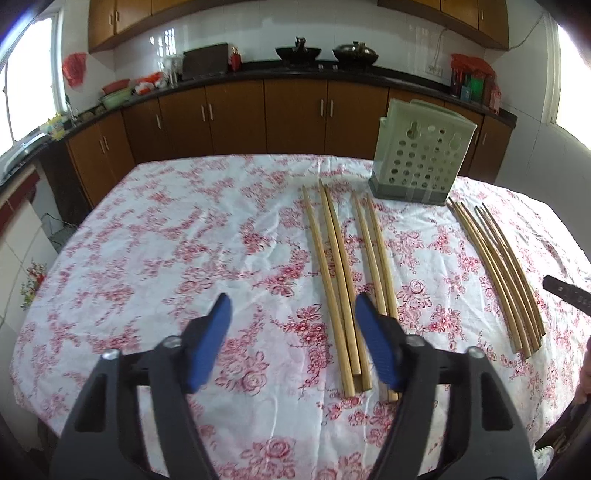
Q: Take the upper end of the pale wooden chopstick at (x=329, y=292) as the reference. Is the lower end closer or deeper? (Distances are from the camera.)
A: closer
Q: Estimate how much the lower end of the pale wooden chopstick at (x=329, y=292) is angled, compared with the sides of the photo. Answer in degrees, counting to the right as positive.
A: 13
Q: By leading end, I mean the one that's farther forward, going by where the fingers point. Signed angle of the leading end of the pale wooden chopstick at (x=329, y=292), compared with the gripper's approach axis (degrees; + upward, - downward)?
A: 29
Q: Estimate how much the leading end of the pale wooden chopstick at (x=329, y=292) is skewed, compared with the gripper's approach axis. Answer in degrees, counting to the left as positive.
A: 6
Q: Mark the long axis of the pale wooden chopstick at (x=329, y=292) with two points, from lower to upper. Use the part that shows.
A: (x=351, y=397) and (x=303, y=186)
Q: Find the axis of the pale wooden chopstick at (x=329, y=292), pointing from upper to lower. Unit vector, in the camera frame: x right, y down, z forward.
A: (0.10, 0.69, -0.72)
